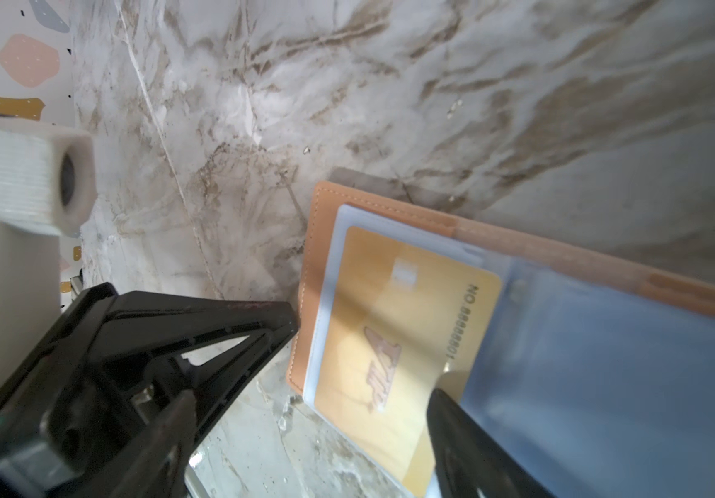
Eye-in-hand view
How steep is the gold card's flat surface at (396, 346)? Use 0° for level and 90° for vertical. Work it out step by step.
Normal (right, down, forward): x=-0.53, y=0.11, z=-0.84
Up: x=-0.50, y=0.13, z=-0.86
Result: 3°

